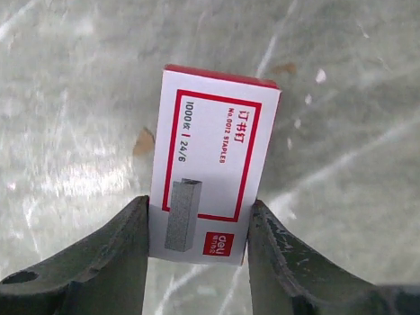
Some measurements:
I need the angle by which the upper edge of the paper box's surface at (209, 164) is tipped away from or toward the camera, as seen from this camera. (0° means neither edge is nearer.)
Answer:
24° toward
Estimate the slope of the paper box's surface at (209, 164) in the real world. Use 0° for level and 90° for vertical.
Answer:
2°
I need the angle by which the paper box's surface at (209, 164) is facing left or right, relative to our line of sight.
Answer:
1° right
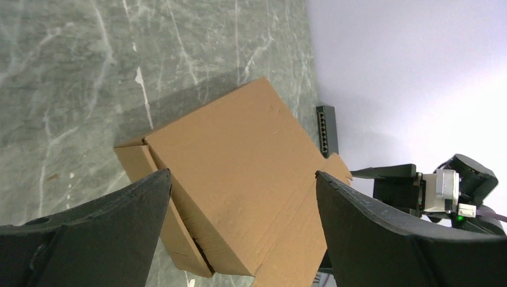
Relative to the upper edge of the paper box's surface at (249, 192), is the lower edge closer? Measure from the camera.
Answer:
yes
